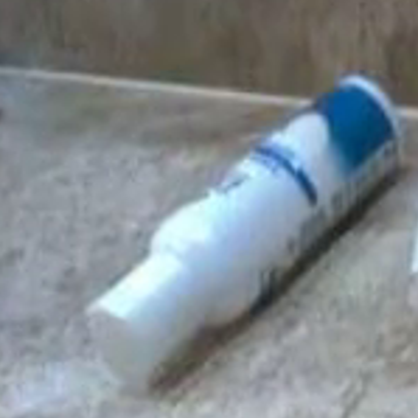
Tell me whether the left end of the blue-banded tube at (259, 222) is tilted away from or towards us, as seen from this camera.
Towards.
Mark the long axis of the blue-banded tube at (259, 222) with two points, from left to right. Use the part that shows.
(103, 357) and (393, 106)
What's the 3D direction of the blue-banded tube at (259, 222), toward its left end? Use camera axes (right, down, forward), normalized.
x=-0.69, y=0.52, z=-0.51
